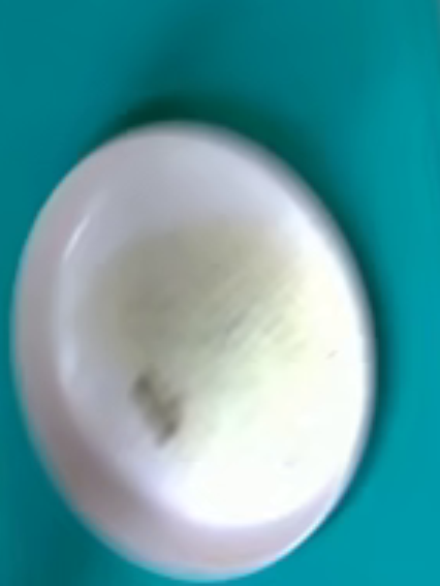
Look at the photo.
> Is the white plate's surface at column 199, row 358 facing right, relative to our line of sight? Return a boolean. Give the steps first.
Normal (right, down, forward): (-0.57, 0.15, -0.81)
Result: false
